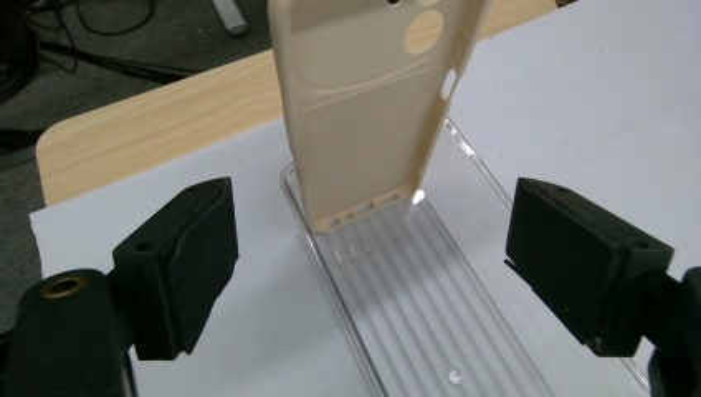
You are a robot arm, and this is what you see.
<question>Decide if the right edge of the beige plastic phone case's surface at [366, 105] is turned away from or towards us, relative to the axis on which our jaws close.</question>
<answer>away</answer>
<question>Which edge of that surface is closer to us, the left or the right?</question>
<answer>left</answer>
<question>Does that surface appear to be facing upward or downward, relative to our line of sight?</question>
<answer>down</answer>
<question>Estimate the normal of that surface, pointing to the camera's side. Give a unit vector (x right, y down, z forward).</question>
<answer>[0.44, 0.79, -0.44]</answer>
